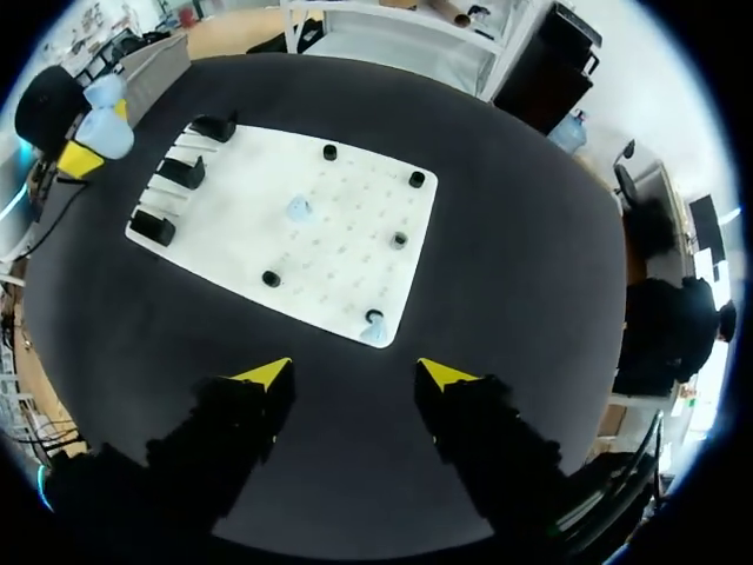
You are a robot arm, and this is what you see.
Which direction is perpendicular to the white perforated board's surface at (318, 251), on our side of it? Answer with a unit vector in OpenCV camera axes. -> (0.14, -0.16, -0.98)
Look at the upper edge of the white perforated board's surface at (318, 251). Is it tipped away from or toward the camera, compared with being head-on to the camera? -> Away.
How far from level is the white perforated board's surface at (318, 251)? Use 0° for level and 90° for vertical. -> 0 degrees.
